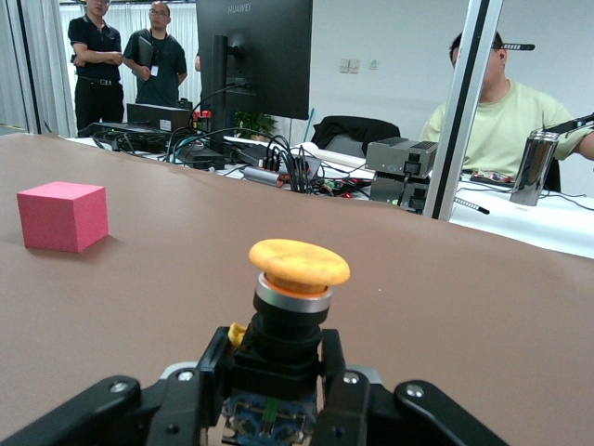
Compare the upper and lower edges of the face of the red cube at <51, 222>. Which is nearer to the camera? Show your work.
Normal (right, down, forward): [-0.04, 0.32, -0.95]
Result: The upper edge.
